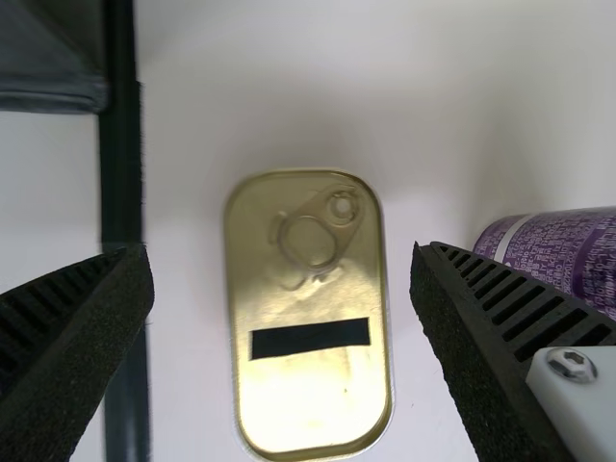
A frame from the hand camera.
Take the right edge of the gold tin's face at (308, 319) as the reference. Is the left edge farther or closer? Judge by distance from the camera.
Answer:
Closer
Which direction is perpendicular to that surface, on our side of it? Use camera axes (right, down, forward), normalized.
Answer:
(0.14, -0.01, -0.99)
